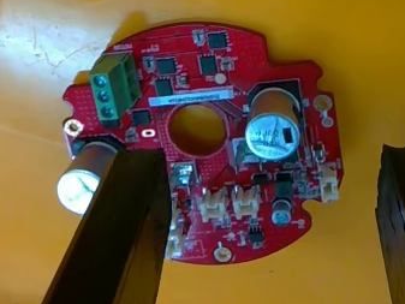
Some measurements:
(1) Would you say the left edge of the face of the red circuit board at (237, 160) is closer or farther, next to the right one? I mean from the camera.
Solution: Farther.
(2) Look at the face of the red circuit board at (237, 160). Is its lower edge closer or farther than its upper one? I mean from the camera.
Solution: Farther.
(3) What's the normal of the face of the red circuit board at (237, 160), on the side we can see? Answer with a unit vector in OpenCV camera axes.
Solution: [-0.19, 0.57, -0.80]
